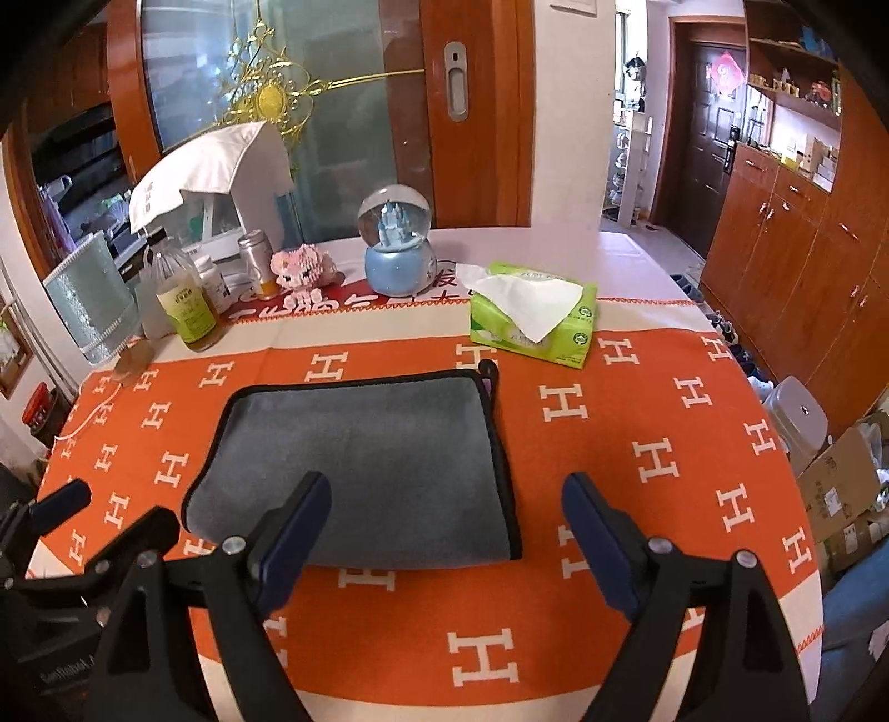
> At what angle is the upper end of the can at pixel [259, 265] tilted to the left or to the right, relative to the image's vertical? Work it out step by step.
Ends: upper [251, 230]; lower [268, 299]
Result: left by 14 degrees
